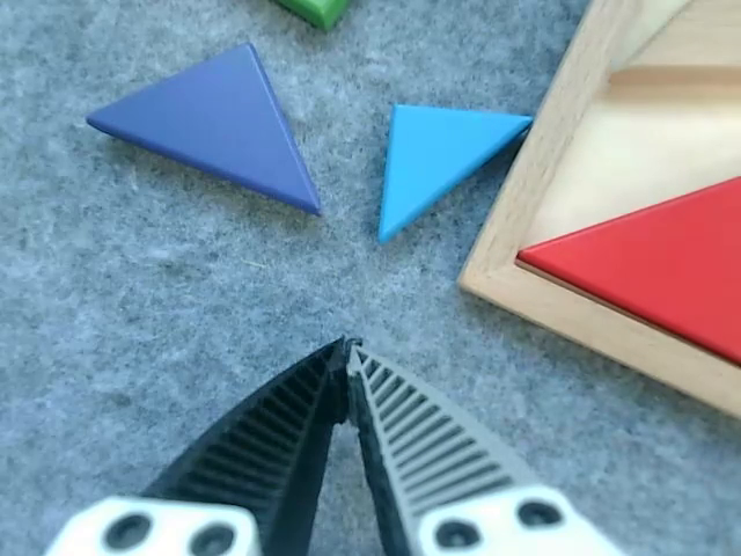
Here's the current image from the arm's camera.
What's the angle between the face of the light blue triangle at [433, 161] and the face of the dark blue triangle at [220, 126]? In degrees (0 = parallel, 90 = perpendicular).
3 degrees
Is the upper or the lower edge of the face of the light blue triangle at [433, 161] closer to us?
Lower
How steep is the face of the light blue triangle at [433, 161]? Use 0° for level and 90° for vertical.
1 degree
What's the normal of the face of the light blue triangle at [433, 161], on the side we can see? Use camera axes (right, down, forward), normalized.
x=-0.08, y=-0.08, z=-0.99
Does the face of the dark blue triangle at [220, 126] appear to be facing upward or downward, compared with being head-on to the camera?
Up
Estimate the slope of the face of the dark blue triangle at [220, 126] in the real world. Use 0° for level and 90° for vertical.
2 degrees
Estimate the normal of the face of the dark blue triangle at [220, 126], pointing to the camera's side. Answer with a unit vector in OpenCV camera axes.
x=-0.03, y=-0.10, z=-0.99
